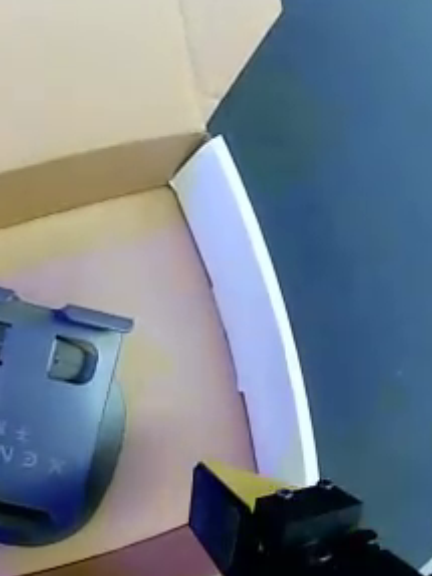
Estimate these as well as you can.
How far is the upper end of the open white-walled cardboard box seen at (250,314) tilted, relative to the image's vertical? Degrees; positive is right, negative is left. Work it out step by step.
Ends: upper (192,147); lower (286,487)
Result: -15
